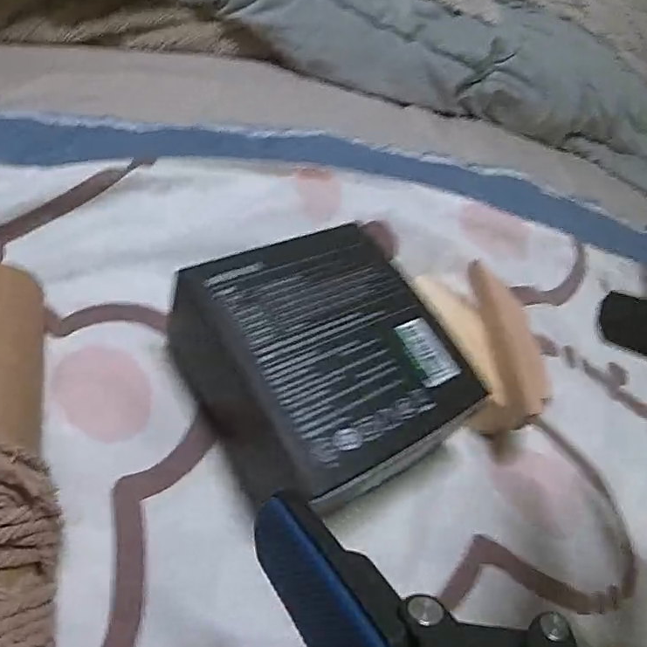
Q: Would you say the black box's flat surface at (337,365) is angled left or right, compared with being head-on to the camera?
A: right
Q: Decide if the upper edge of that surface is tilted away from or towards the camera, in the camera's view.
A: away
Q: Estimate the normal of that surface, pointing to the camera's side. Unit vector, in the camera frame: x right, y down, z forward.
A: x=0.33, y=-0.61, z=-0.72
